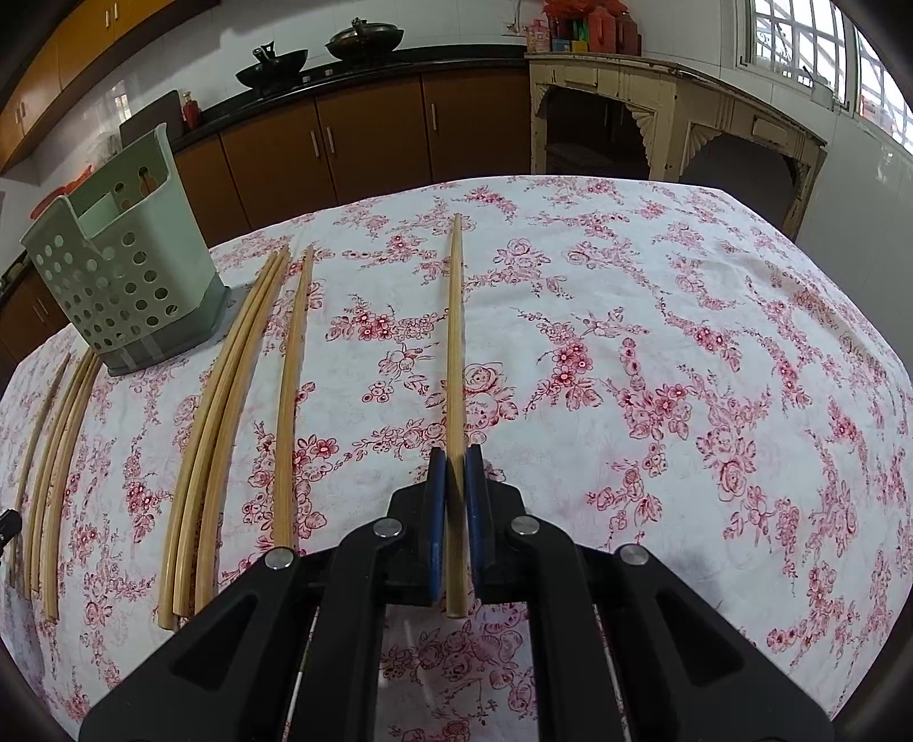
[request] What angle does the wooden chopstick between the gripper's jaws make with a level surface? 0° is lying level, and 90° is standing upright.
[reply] 0 degrees
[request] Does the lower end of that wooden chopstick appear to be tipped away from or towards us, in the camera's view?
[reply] Towards us
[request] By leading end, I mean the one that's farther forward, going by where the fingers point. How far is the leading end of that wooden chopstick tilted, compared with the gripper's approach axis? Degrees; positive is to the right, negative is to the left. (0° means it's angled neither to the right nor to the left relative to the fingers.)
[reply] 0
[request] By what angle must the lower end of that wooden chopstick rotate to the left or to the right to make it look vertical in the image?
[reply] 0 degrees
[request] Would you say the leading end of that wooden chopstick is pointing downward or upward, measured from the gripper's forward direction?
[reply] Upward
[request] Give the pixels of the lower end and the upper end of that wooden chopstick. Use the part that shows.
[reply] [455, 617] and [456, 214]
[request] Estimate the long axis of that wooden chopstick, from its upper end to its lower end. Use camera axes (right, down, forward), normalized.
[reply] (0.00, 0.77, -0.64)
